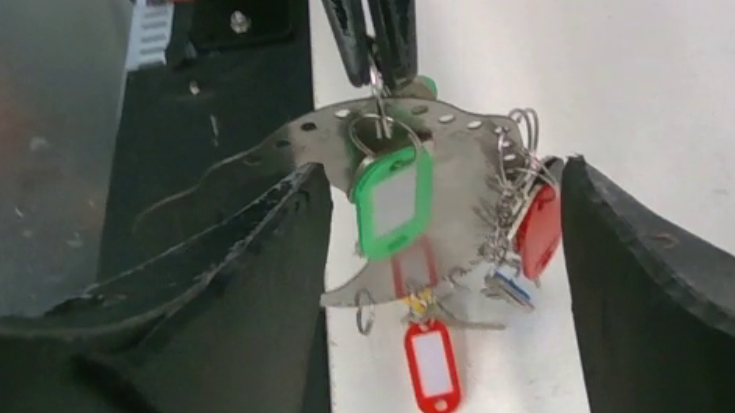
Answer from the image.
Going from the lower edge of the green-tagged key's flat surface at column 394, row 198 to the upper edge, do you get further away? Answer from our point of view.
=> no
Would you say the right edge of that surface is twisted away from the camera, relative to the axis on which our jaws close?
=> yes
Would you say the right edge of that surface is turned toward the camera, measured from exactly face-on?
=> no
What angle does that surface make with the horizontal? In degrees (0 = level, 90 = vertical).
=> 78°
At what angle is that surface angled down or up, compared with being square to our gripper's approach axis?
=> 9° up
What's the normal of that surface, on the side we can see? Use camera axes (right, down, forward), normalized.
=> x=0.33, y=0.71, z=-0.62
